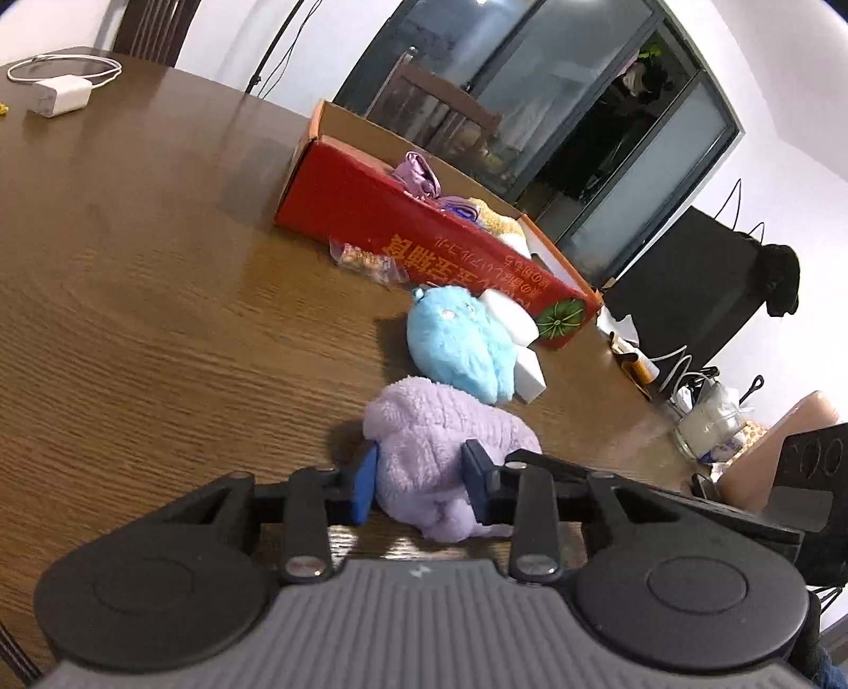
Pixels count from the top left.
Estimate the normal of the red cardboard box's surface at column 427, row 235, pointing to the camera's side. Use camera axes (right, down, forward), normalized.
(0.17, 0.70, -0.70)

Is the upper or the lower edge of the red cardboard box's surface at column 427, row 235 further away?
lower

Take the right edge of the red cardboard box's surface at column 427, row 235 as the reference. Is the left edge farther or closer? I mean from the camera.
closer

